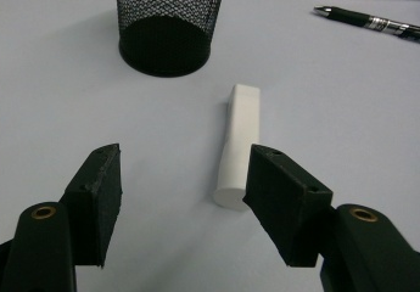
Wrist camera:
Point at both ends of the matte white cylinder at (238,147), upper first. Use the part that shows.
(250,85) and (226,207)
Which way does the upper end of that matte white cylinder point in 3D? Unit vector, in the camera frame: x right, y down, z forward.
[0.21, -0.75, 0.63]
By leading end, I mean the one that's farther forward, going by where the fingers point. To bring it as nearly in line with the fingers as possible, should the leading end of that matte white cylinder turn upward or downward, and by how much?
Turn it down by 35 degrees
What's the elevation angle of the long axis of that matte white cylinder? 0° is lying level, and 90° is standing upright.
3 degrees
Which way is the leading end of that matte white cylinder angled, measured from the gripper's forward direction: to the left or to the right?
Right
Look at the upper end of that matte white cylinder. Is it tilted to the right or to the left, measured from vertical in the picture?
Right
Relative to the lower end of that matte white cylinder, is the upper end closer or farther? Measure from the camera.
Farther
